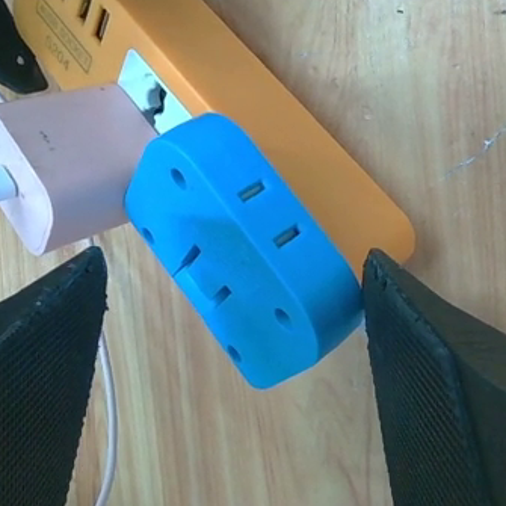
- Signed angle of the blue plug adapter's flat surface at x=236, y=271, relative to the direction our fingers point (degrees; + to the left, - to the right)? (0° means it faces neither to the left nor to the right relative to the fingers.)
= 43
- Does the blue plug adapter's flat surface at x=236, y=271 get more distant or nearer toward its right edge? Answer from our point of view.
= Nearer
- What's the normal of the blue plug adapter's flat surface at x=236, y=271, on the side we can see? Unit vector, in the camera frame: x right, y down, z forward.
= [-0.67, 0.44, -0.60]
